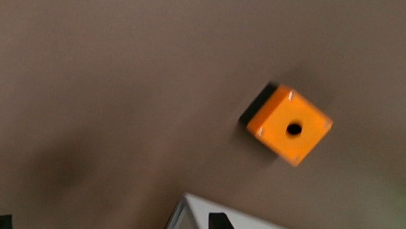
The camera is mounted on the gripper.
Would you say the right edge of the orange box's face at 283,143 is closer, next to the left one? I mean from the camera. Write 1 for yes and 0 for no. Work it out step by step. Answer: Normal (right, down, forward): (0.24, 0.29, -0.93)
Result: 0
